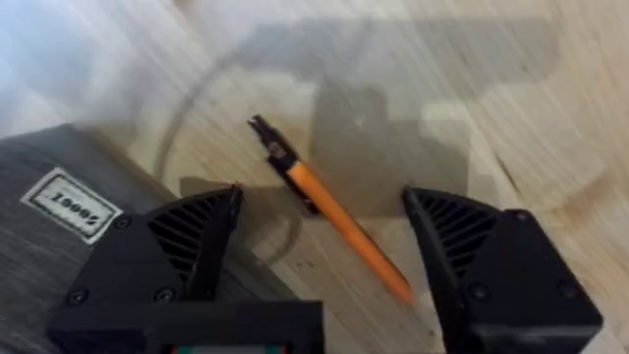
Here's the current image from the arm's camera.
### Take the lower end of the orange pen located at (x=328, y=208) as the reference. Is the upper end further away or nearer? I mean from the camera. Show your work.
Ends: upper (x=249, y=121); lower (x=413, y=301)
Axis, lower to upper (right, down, forward): x=-0.65, y=-0.72, z=-0.23
Result: nearer

